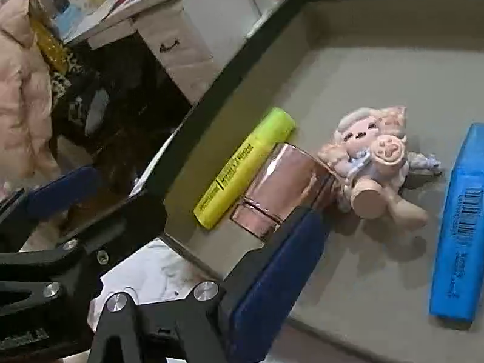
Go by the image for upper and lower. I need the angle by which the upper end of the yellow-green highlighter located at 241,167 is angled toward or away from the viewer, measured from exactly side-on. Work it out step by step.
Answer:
Ends: upper 285,111; lower 201,224
Axis, lower to upper (right, down, forward): x=0.62, y=-0.78, z=-0.09
Result: toward by 4°
